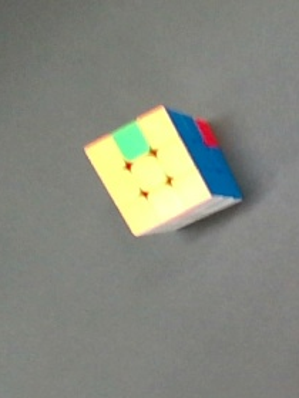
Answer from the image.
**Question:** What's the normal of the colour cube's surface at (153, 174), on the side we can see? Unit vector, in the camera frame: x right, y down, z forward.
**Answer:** (-0.44, -0.01, -0.90)

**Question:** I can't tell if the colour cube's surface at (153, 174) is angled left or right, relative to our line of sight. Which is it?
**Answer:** left

